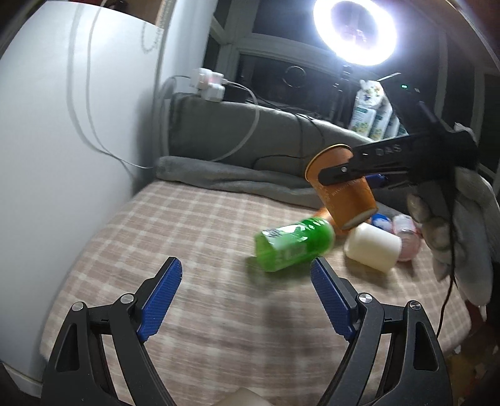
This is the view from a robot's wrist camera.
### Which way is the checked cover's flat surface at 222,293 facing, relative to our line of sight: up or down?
up

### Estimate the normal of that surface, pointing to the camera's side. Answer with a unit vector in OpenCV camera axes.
[0.18, -0.84, -0.51]

